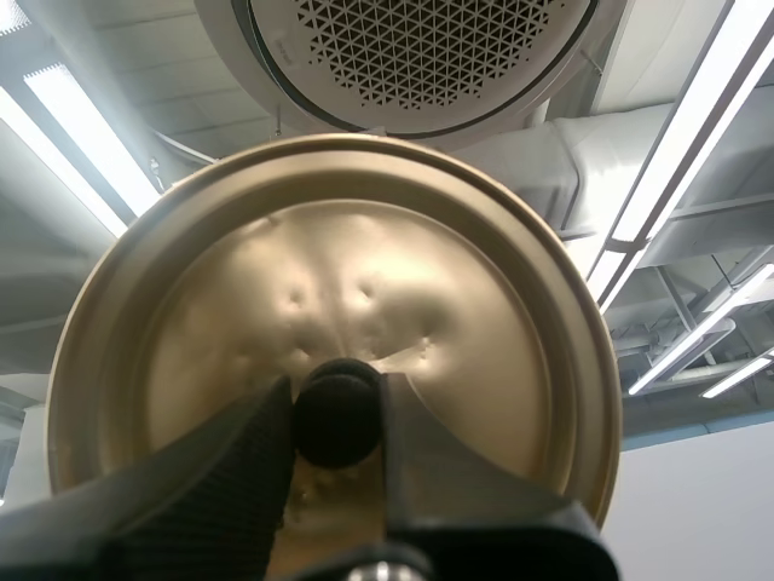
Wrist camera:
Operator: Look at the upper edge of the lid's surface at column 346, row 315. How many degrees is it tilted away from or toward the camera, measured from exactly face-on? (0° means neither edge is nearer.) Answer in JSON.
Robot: {"direction": "away", "degrees": 1}
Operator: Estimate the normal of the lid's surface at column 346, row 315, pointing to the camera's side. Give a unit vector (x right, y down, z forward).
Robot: (0.01, -0.07, -1.00)
